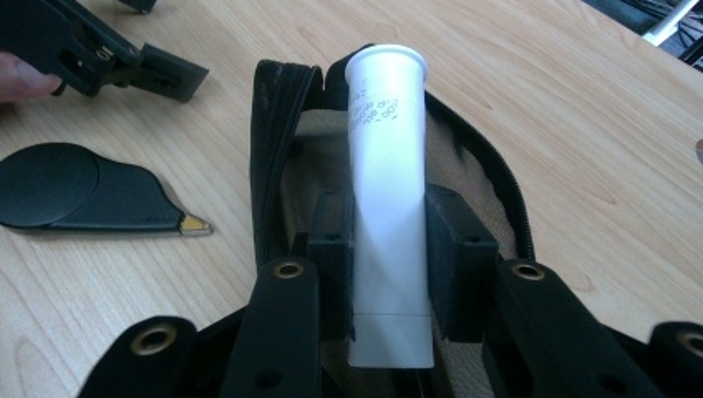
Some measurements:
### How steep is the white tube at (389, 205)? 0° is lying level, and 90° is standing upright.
13 degrees.

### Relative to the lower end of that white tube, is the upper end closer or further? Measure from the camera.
Further.

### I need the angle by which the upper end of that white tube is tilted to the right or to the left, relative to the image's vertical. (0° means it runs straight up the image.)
1 degree to the left.

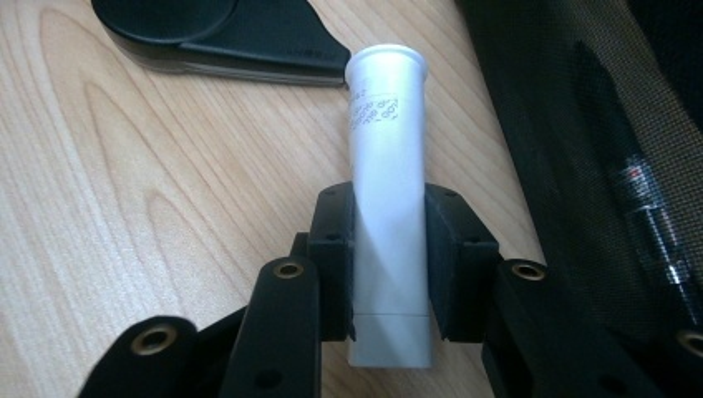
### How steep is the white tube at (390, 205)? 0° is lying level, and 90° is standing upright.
11 degrees.

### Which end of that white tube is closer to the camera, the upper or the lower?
The lower end.

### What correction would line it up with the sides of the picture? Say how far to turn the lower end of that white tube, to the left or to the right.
0 degrees.

